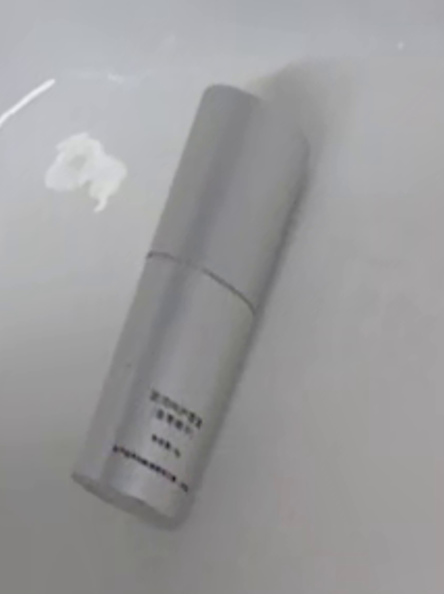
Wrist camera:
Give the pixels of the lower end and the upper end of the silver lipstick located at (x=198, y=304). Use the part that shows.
(x=131, y=513) and (x=272, y=72)
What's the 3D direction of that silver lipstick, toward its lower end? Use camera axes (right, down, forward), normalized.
[-0.34, 0.89, -0.30]
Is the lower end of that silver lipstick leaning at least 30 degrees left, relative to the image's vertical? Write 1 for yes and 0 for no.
0
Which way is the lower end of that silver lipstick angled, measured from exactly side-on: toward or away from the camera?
Toward
